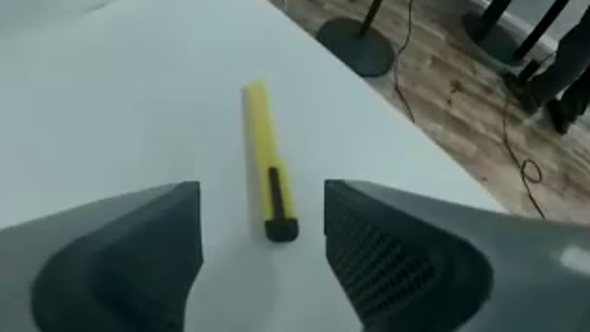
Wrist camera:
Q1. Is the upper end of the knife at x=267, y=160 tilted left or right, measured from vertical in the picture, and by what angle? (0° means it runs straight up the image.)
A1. 12 deg left

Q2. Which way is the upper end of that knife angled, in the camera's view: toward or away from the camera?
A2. away

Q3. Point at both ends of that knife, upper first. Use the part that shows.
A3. x=250, y=83 and x=285, y=242

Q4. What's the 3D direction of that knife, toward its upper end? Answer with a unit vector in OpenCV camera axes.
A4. x=-0.25, y=-0.87, z=0.44

